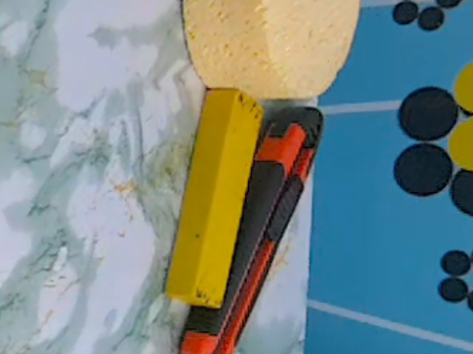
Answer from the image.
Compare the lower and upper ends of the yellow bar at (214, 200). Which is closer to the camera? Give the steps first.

Ends: upper (237, 90); lower (193, 306)
Axis, lower to upper (right, down, forward): x=0.16, y=-0.97, z=0.18
Result: lower

